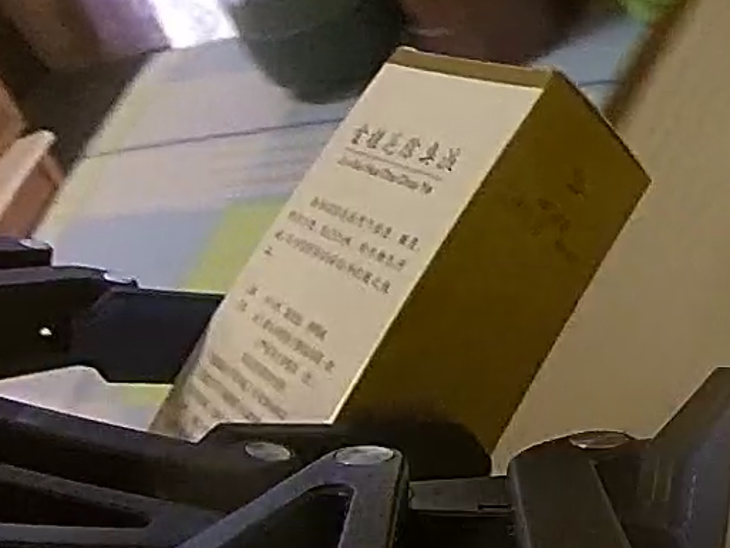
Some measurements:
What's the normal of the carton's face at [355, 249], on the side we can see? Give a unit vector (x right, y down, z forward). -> [-0.67, -0.49, -0.56]
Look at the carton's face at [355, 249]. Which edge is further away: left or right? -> The left edge.
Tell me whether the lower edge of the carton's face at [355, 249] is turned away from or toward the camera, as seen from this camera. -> Toward the camera.
